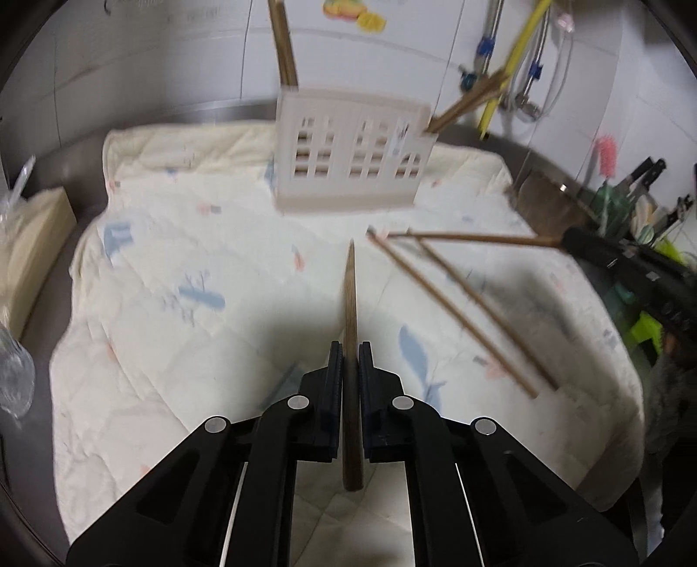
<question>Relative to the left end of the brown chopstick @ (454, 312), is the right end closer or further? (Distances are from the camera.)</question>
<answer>Closer.</answer>
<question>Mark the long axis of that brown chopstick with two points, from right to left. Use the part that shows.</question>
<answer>(536, 396) and (366, 231)</answer>
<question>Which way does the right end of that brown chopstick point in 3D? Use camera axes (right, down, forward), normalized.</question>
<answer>x=0.60, y=0.65, z=-0.47</answer>
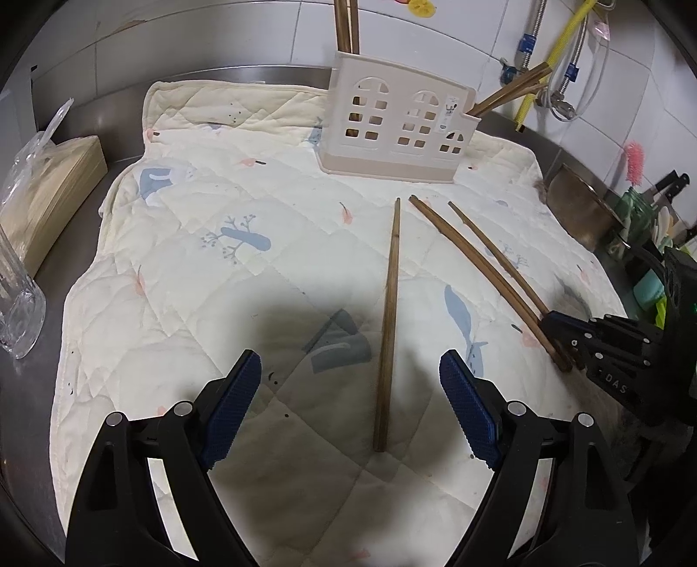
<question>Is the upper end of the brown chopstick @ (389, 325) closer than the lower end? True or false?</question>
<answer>False.</answer>
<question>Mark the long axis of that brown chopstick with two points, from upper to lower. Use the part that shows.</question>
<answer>(396, 198) and (376, 451)</answer>
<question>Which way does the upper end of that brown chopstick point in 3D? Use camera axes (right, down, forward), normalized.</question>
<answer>x=0.15, y=-0.75, z=0.64</answer>
